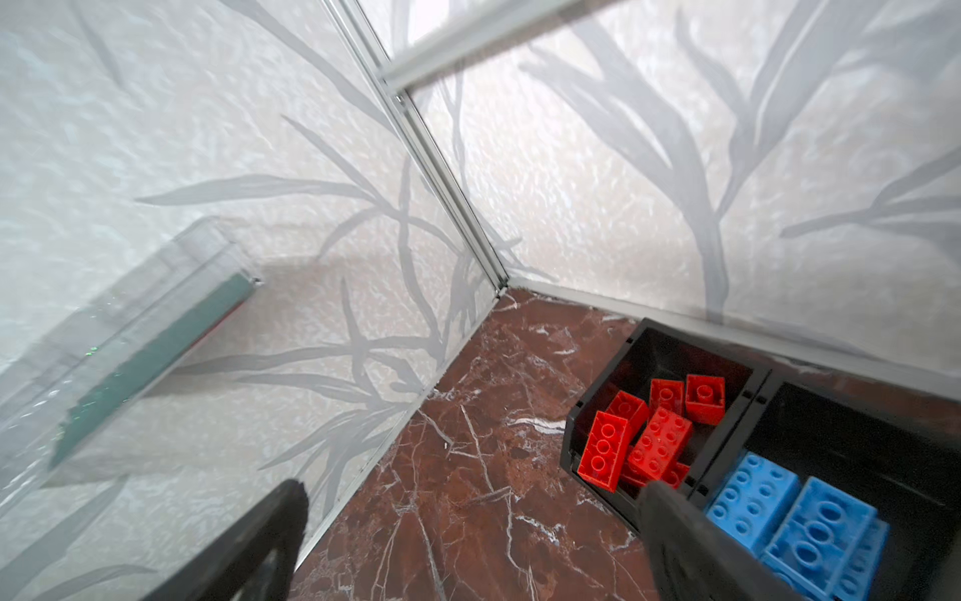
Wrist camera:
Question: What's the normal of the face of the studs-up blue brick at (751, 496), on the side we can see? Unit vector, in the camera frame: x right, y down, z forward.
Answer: (-0.59, -0.70, -0.40)

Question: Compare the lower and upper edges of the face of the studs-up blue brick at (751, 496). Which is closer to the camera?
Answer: the lower edge

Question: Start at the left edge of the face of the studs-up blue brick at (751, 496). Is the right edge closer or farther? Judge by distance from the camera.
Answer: closer

